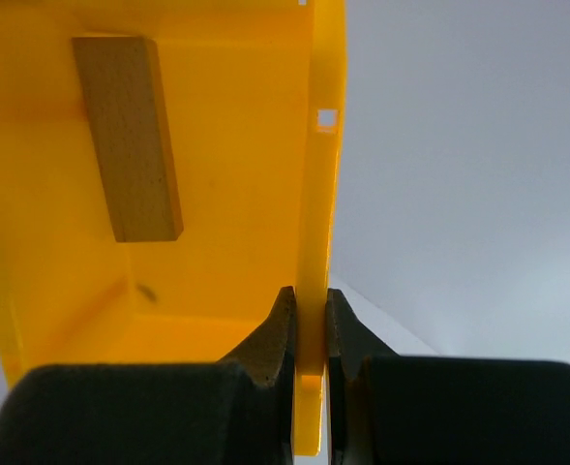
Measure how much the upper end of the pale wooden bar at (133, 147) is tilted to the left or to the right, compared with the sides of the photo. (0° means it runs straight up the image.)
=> 9 degrees left
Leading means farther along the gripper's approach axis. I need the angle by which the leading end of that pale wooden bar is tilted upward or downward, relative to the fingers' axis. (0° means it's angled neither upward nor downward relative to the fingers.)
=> 60 degrees up
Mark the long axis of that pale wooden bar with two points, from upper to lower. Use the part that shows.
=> (114, 36) and (149, 244)
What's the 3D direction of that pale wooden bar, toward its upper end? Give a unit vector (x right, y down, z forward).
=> (-0.04, -0.94, -0.33)
